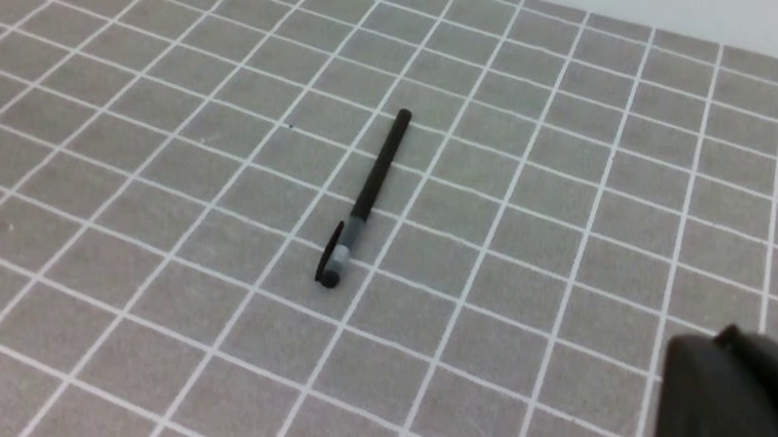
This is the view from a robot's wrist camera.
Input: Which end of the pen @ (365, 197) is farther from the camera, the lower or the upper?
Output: Upper
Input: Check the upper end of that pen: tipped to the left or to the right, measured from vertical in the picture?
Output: Right
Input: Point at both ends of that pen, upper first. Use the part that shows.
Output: (408, 110) and (322, 285)
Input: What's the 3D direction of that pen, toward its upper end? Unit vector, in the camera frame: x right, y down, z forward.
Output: [0.30, -0.67, 0.68]
